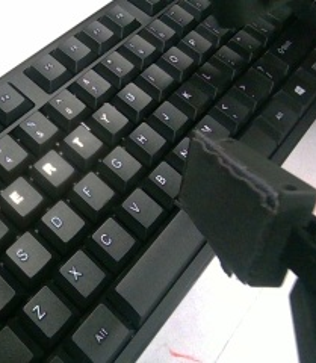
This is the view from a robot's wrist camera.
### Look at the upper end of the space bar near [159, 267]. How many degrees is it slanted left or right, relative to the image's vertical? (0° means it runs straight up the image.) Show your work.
Ends: upper [195, 220]; lower [122, 315]
Result: 38° right

